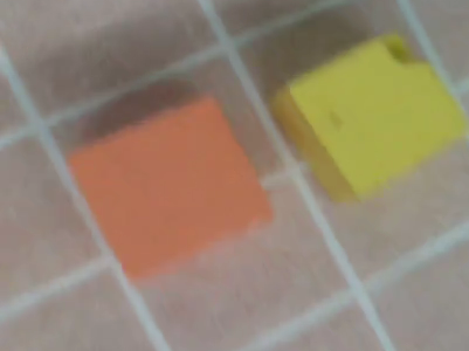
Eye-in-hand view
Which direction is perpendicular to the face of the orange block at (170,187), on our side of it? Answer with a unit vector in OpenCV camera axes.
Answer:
x=0.00, y=0.05, z=-1.00
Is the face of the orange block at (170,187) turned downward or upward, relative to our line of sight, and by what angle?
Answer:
3 deg down
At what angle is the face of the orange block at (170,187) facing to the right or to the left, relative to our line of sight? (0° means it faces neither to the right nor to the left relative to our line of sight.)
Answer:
3 deg left
